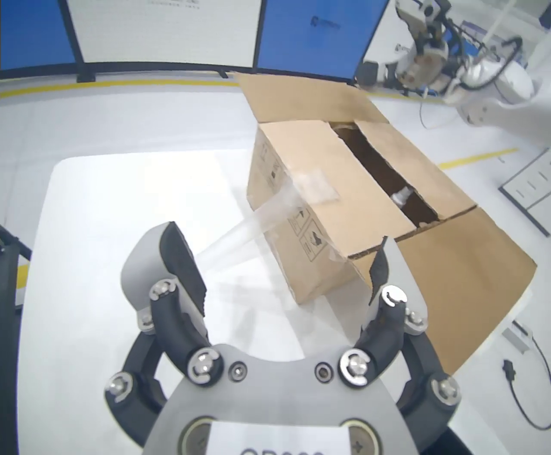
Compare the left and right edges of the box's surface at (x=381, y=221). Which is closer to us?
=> The left edge
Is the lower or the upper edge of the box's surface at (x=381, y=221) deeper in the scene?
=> The upper edge
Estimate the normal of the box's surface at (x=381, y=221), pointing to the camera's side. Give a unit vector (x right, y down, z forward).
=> [0.23, -0.54, -0.81]
